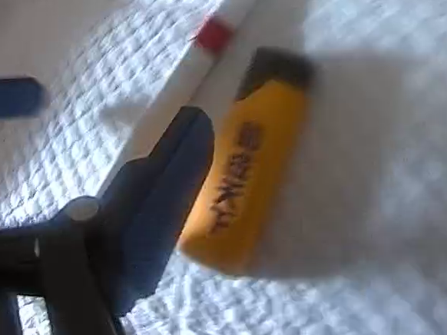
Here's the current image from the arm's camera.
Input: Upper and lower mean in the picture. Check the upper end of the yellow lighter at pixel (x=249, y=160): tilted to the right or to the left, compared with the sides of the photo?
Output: to the right
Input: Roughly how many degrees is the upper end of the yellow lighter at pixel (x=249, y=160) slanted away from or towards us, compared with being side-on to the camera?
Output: away from us by 6°
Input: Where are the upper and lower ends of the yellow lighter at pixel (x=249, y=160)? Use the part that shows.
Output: (x=289, y=51) and (x=212, y=269)
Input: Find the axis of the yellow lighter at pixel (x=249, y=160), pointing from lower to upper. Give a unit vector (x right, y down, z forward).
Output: [0.35, -0.93, 0.07]
